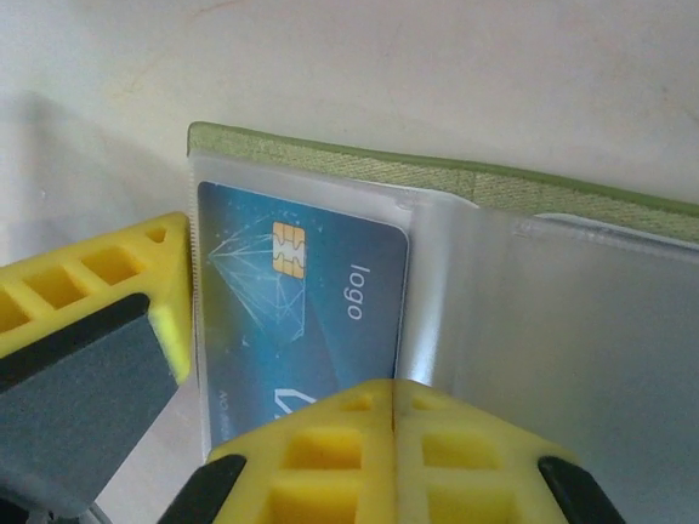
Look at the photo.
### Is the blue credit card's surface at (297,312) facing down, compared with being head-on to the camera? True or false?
True.

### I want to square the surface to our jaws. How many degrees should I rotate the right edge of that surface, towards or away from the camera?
Turn it 27 degrees away from the camera.

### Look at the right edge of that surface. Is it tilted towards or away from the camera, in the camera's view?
Towards.

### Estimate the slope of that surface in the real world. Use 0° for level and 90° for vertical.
6 degrees.

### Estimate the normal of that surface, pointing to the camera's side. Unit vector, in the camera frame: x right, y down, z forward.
x=-0.52, y=0.29, z=-0.80

